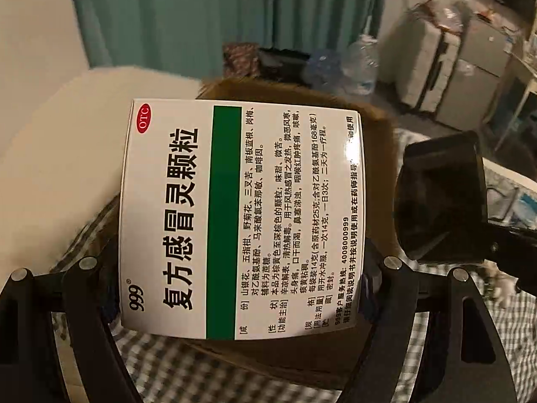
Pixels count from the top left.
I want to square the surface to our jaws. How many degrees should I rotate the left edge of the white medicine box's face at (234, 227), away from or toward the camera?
turn it 2° away from the camera

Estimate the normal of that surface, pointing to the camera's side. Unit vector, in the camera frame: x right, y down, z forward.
x=0.16, y=-0.04, z=-0.99

